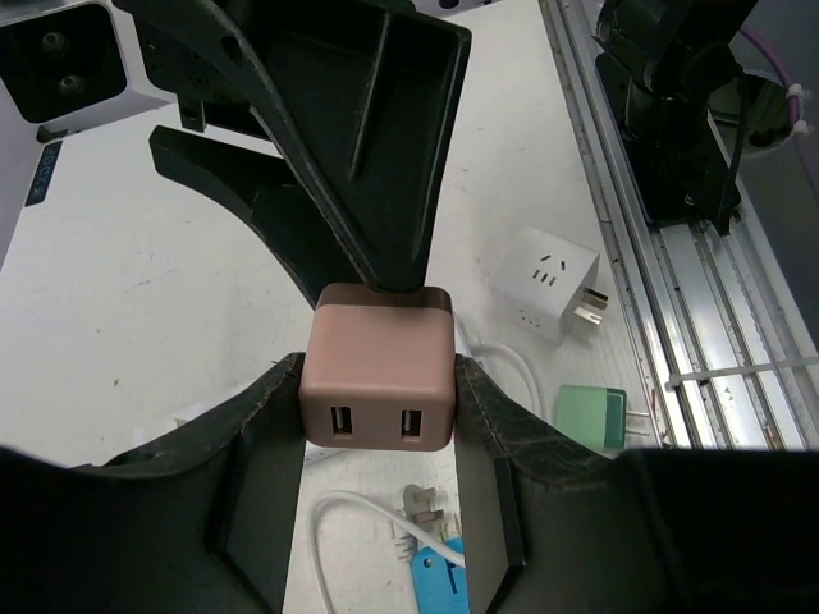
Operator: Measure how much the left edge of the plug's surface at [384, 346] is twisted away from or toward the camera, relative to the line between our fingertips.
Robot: 1° toward
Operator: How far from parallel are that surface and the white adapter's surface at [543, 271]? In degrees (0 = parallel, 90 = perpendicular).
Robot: 26°
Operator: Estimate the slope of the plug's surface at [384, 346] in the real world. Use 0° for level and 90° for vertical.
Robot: 26°
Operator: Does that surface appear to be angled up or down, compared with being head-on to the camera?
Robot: up
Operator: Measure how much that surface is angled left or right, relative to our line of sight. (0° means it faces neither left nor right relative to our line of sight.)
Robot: 0°
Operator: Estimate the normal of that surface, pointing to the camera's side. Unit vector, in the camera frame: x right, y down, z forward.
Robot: x=0.03, y=-0.71, z=-0.70
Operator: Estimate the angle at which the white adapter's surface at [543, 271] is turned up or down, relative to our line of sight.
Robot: 28° up
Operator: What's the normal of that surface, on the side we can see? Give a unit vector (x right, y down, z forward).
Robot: x=-0.27, y=-0.41, z=-0.87
